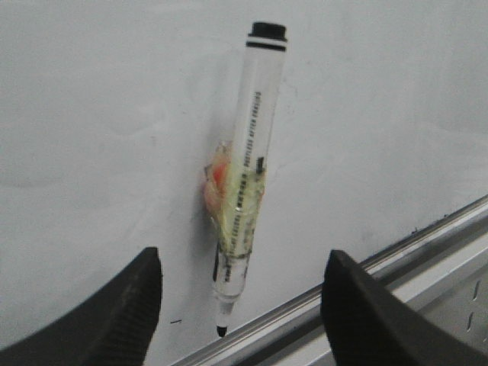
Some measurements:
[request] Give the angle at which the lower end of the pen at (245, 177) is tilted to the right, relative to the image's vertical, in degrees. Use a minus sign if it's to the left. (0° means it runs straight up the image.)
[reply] -10
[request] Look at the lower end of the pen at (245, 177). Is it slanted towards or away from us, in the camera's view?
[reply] Away.
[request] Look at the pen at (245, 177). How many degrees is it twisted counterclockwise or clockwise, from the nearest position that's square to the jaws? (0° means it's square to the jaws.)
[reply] 7 deg CW.
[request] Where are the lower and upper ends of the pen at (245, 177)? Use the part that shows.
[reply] (218, 336) and (271, 23)
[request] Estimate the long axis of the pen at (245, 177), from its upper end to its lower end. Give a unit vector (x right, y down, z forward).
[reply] [-0.16, 0.95, 0.28]
